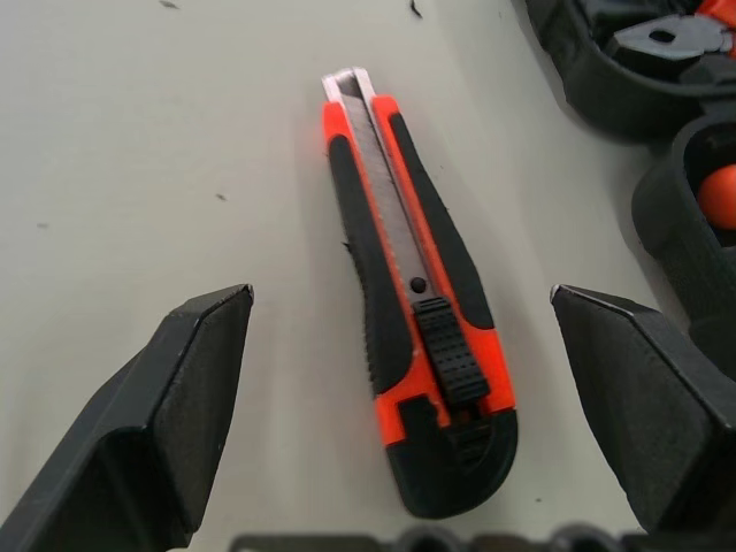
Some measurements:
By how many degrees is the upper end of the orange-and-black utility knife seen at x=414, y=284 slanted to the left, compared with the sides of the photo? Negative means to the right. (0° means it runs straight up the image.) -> 16
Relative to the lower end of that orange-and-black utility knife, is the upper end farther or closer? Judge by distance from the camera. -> Farther
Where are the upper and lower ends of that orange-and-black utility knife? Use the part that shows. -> x=349, y=69 and x=479, y=509
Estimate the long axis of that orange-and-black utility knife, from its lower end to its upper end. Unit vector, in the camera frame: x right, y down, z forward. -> [-0.22, -0.88, 0.43]
